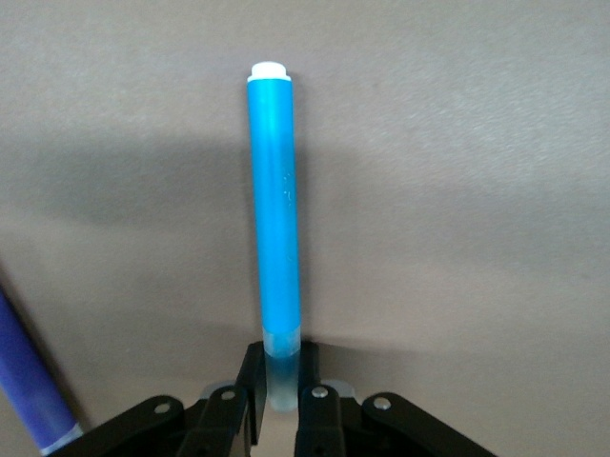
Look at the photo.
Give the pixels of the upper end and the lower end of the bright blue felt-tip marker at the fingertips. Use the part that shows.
<266, 62> and <288, 411>
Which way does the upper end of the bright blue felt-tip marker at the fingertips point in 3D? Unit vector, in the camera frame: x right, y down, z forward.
[-0.04, -0.97, -0.24]
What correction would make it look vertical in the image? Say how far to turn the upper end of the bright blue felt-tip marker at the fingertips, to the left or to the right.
Turn it right by 4°.
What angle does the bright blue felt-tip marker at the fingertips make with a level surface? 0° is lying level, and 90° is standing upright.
2°.
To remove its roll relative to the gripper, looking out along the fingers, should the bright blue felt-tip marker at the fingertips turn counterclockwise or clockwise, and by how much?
Turn it CW by 2°.
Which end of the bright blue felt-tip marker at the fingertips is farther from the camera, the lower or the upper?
Lower.
